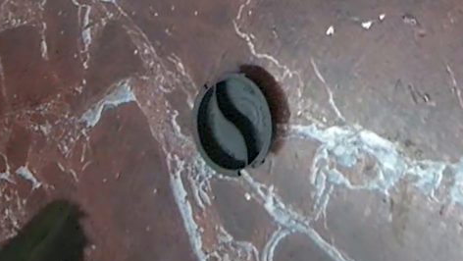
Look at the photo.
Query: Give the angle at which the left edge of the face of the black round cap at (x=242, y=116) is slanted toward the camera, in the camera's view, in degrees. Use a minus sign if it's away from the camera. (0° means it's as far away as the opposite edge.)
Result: -31
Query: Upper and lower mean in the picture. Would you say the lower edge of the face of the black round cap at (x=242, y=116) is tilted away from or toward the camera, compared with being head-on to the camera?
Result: away from the camera
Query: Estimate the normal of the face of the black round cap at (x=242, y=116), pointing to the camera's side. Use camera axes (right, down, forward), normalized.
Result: (-0.52, 0.16, -0.84)
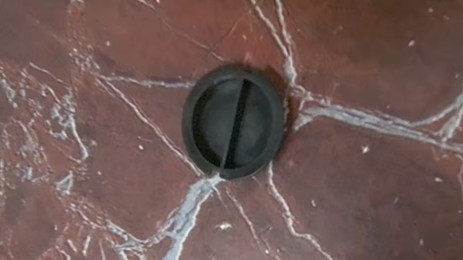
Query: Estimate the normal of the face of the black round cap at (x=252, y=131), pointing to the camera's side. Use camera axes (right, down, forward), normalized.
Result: (-0.34, -0.13, -0.93)
